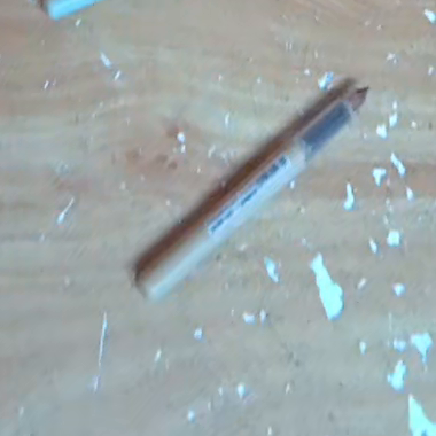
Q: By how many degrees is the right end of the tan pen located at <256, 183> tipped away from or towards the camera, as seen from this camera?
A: 22° away
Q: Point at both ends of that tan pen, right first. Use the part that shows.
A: <364, 85> and <140, 288>
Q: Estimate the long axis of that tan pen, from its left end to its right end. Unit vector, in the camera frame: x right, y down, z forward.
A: (0.76, -0.57, 0.32)
